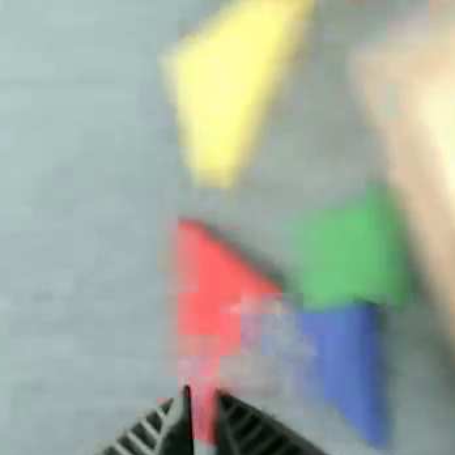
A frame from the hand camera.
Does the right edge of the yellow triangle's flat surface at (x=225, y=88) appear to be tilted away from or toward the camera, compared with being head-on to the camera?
Toward.
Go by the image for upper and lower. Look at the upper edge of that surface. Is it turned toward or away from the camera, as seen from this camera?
Away.
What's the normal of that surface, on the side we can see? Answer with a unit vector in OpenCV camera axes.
(-0.51, -0.37, -0.78)
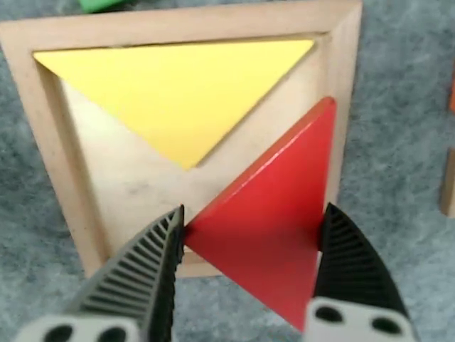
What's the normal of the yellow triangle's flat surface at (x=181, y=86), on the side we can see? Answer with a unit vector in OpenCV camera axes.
(0.07, 0.46, -0.89)
